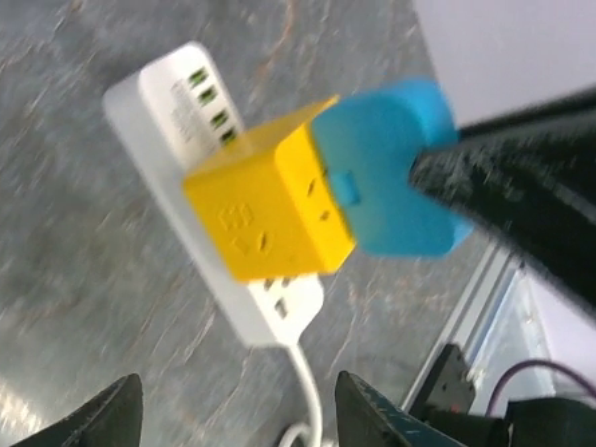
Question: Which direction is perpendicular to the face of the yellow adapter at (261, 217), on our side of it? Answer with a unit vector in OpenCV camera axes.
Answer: x=-0.49, y=0.48, z=-0.73

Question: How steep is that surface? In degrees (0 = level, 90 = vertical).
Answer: 89°

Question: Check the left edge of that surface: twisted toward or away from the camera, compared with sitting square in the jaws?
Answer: away

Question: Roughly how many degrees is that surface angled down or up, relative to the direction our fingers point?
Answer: up by 4°

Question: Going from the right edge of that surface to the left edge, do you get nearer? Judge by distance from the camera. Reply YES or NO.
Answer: NO

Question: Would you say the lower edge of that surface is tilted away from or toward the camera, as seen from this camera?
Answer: away

